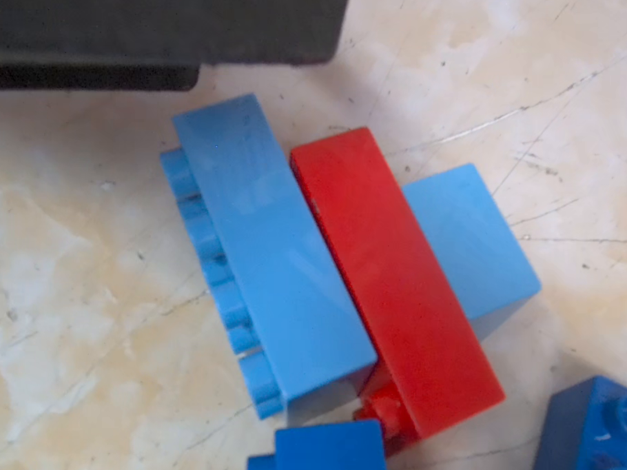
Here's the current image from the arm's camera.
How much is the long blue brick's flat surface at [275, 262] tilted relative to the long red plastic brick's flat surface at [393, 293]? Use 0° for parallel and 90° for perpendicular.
1 degree.

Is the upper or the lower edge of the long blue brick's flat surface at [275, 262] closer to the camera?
Lower.

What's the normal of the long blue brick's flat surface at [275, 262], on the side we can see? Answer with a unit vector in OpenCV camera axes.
x=0.05, y=-0.52, z=-0.85

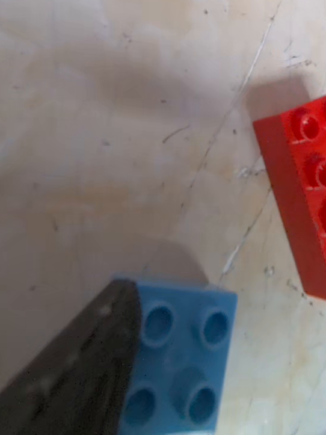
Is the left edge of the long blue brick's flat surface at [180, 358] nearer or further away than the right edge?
Nearer.

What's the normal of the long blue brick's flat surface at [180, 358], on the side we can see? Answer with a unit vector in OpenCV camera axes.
x=0.32, y=0.04, z=-0.95

